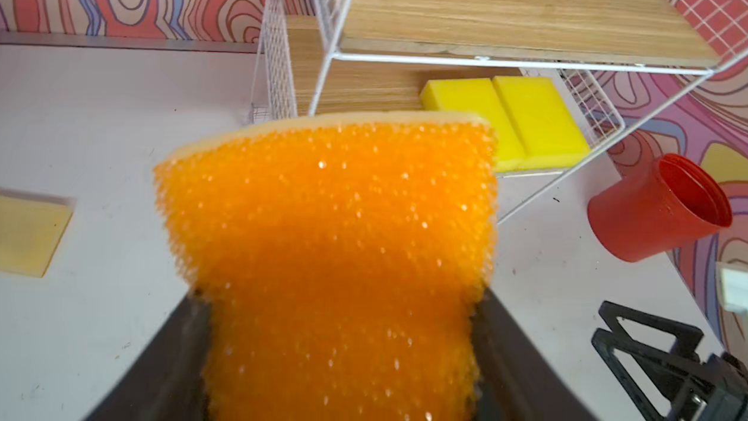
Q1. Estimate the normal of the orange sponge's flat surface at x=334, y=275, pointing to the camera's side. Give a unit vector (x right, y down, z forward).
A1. x=0.11, y=0.26, z=-0.96

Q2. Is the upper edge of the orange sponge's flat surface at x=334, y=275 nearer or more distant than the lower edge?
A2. Nearer.

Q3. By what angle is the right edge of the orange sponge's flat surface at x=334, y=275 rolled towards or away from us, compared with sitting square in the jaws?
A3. Away from us by 1 deg.

